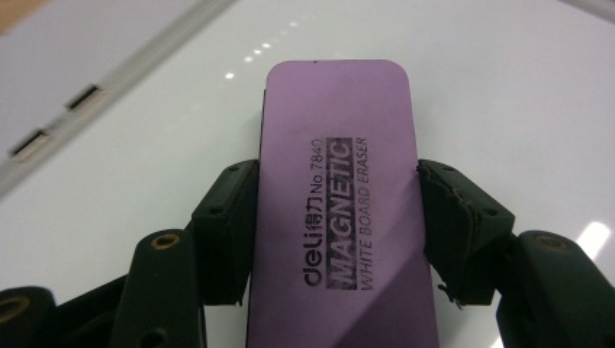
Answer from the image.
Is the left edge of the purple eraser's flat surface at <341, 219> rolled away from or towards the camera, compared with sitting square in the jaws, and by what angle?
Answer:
1 degree away from the camera.
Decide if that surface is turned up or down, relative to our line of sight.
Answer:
Up.
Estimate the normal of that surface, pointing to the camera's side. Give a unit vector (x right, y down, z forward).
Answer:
x=-0.03, y=-0.36, z=-0.93
